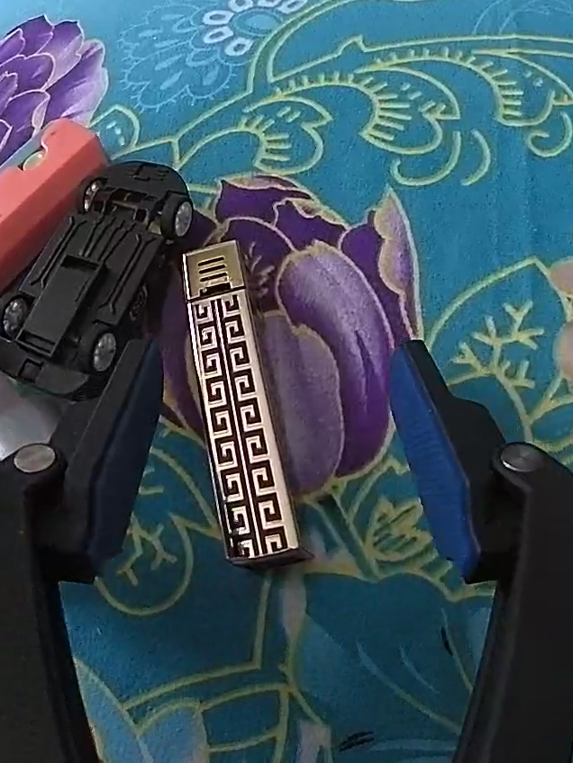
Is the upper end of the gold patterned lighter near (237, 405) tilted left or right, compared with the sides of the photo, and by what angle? Left by 11°
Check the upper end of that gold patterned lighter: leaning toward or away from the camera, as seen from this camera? Away from the camera
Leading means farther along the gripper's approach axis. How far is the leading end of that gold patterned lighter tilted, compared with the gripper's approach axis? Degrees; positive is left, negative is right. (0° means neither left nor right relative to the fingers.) 13
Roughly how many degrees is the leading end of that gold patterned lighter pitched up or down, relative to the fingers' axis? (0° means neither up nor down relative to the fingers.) Up by 33°
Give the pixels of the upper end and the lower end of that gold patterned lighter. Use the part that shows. (209, 244) and (269, 565)
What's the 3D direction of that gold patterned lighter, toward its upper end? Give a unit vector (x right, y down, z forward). x=-0.21, y=-0.90, z=0.39
